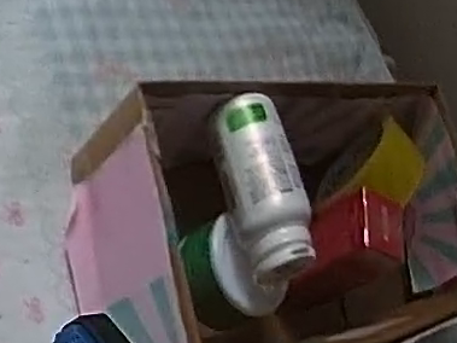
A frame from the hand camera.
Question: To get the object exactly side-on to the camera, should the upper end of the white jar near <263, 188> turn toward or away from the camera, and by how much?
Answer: turn it 18 degrees toward the camera

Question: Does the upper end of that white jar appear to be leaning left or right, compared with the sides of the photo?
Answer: left

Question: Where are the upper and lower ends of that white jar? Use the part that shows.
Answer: <236, 95> and <285, 282>

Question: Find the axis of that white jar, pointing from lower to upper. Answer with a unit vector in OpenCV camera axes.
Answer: [-0.27, -0.90, 0.33]

